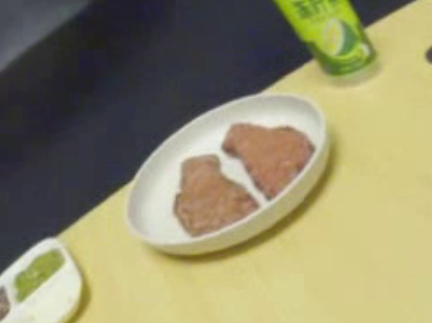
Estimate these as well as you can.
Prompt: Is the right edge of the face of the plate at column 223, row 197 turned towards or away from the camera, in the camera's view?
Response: Towards.

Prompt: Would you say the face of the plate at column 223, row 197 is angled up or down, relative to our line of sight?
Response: Up.

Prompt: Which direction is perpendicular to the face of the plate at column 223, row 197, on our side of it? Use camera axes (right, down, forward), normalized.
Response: (-0.55, -0.66, -0.51)

